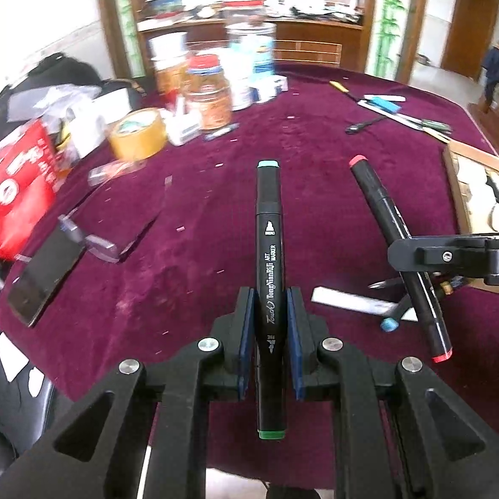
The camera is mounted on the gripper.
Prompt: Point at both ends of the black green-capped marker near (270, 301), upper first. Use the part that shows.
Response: (268, 160) and (272, 439)

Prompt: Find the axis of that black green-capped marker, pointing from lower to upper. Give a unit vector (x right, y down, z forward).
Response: [0.01, -0.95, 0.32]

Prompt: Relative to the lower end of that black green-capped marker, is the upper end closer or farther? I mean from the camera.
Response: farther

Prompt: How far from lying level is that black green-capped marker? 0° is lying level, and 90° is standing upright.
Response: 13°

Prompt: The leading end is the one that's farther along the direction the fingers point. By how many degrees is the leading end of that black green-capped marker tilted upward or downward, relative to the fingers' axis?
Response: up by 51°

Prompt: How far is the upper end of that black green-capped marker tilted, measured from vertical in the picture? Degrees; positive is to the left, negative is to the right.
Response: 1

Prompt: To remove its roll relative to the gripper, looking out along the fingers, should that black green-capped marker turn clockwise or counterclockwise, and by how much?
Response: turn it CW by 1°

